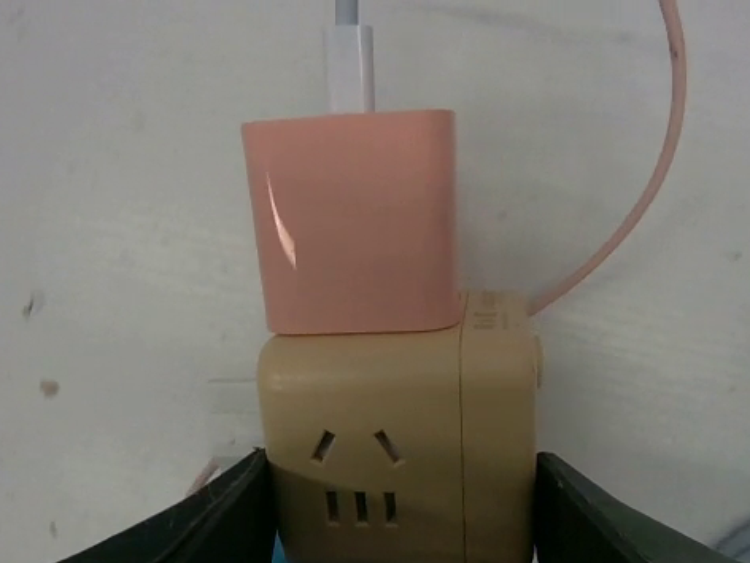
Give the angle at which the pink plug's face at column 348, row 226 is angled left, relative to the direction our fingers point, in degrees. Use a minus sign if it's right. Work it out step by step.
Normal (right, down, forward): x=-0.14, y=0.12, z=-0.98
Fingers: x=0.04, y=-0.65, z=0.76
Result: 6
